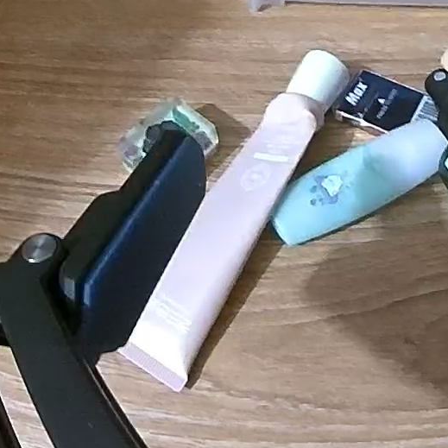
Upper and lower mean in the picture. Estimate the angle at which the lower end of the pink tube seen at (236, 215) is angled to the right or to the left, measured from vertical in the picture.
left by 30°
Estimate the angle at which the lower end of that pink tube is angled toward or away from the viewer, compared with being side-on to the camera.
toward by 16°
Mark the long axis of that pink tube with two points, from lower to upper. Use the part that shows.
(146, 374) and (332, 54)
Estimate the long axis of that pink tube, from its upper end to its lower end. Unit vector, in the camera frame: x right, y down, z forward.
[-0.50, 0.84, -0.21]
